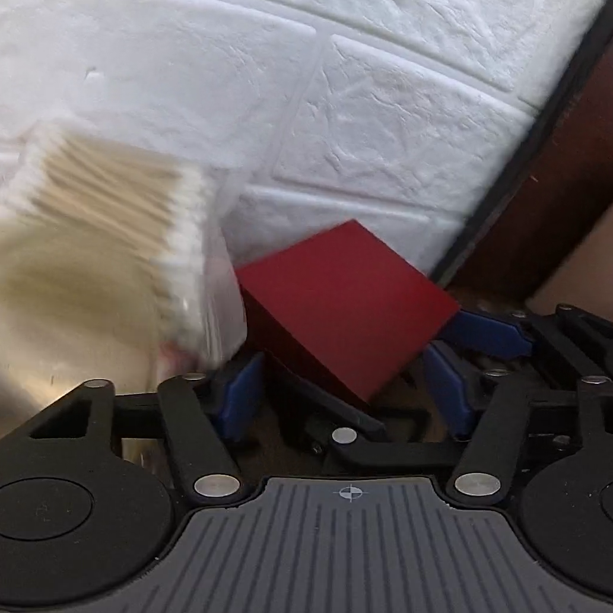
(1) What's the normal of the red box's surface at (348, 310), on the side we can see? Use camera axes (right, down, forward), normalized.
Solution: [0.32, -0.62, -0.72]
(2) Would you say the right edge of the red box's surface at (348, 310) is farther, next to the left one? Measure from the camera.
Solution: Yes
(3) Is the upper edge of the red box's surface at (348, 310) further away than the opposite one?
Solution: Yes
